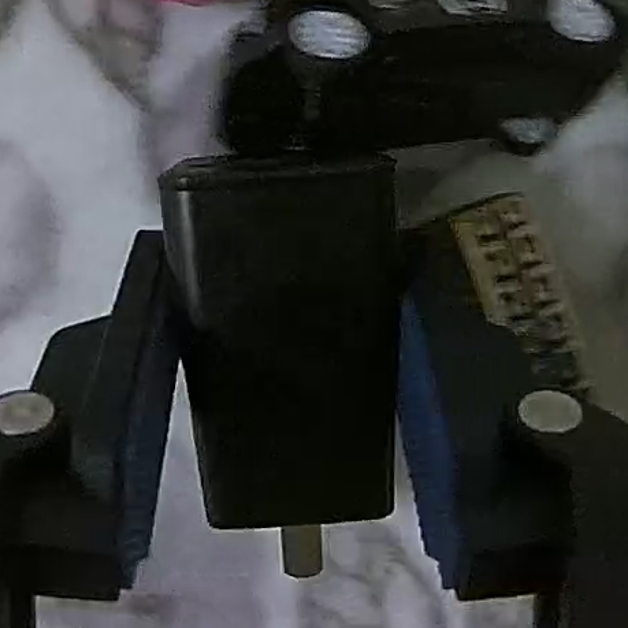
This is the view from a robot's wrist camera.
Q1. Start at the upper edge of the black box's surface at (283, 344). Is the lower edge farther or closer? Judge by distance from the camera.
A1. farther

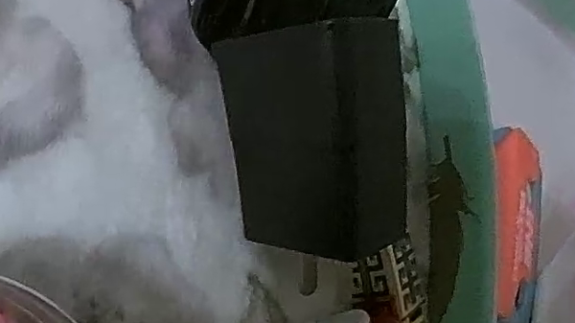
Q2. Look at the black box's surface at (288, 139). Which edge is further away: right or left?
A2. left

